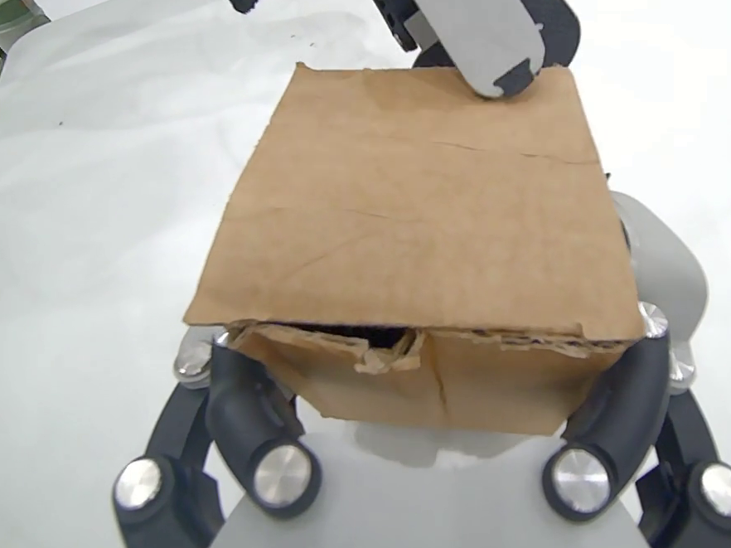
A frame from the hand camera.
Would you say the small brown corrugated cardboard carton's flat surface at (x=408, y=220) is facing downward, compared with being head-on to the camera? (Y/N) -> N
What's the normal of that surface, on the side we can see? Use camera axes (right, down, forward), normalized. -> (-0.19, -0.41, -0.89)
